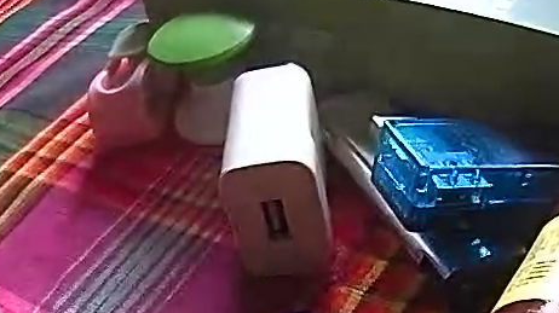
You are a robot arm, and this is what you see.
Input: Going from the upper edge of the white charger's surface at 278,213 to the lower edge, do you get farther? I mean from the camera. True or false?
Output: True.
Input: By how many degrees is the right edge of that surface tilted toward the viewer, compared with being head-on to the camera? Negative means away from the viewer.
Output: 3
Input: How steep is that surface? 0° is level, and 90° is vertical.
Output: 89 degrees.
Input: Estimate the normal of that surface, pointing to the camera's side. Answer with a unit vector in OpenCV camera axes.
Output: [-0.04, 0.60, -0.80]
